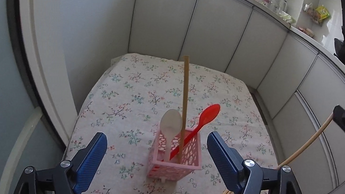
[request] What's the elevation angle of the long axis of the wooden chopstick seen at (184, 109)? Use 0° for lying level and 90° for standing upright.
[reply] 59 deg.
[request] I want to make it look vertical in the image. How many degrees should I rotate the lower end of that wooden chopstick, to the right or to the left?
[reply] Turn it 4 deg right.
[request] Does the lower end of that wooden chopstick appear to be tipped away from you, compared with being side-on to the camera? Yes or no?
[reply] Yes.
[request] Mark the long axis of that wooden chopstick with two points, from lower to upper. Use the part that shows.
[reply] (179, 163) and (187, 55)
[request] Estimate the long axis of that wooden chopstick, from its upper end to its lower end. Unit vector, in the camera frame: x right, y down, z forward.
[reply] (-0.03, 0.97, 0.25)
